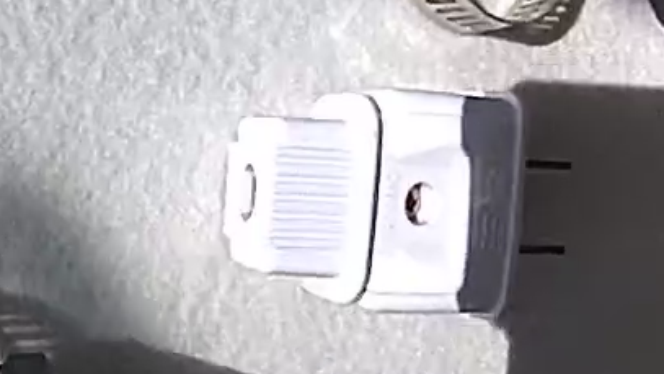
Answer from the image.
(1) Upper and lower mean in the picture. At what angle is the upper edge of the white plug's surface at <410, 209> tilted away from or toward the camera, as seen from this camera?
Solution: toward the camera by 6 degrees
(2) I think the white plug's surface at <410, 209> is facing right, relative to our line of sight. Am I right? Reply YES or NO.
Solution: YES
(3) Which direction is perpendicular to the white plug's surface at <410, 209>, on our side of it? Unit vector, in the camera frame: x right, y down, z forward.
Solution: x=0.44, y=0.07, z=-0.89
